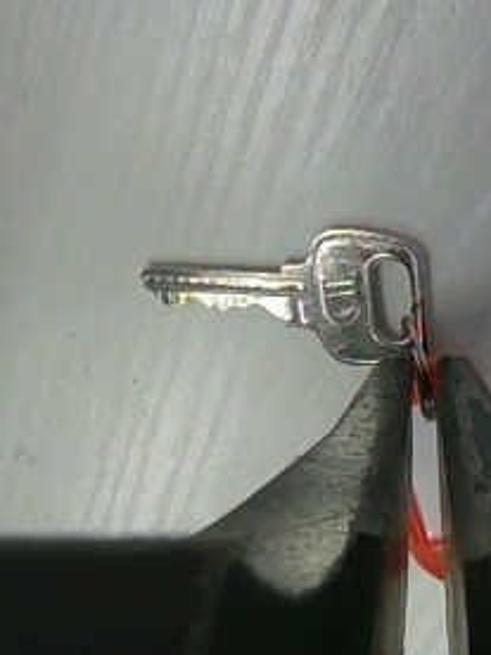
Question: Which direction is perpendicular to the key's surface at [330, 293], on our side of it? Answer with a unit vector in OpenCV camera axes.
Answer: [-0.44, 0.47, -0.76]

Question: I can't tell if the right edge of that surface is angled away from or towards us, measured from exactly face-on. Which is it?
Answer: Towards.

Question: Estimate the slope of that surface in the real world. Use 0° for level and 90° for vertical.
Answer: 1°.

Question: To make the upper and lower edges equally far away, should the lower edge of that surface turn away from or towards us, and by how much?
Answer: Turn it 29° towards us.

